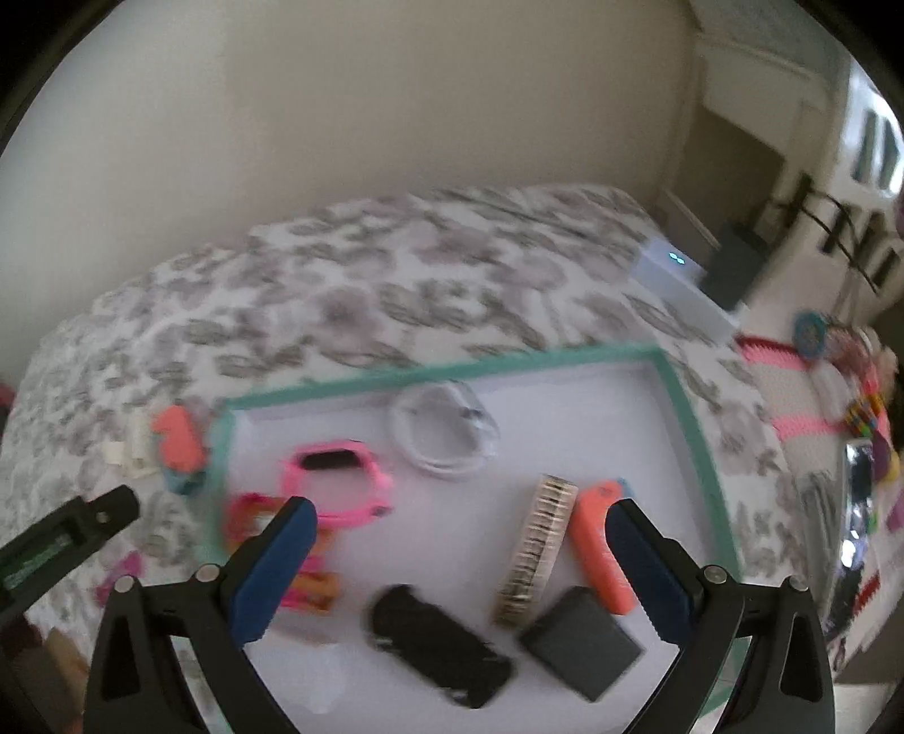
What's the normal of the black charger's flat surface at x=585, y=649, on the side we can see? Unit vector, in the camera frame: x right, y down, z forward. x=-0.02, y=-0.51, z=-0.86
